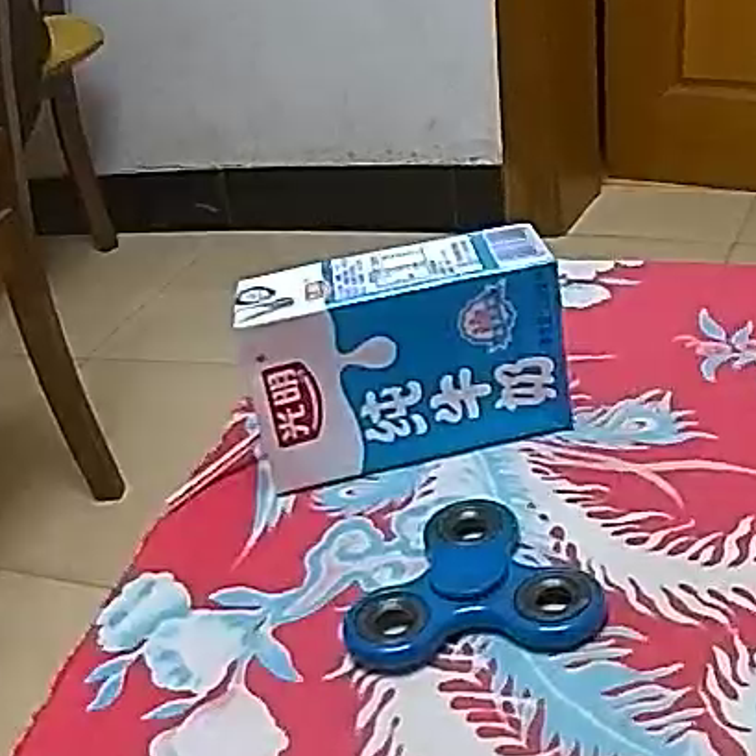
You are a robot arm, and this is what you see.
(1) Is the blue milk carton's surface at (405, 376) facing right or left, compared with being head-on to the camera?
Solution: right
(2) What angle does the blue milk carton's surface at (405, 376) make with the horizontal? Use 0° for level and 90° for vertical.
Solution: 90°
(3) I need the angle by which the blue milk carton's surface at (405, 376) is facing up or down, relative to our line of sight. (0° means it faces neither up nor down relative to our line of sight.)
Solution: 27° down
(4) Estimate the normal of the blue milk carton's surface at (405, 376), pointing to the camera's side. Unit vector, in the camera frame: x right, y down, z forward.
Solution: x=0.10, y=0.45, z=-0.89
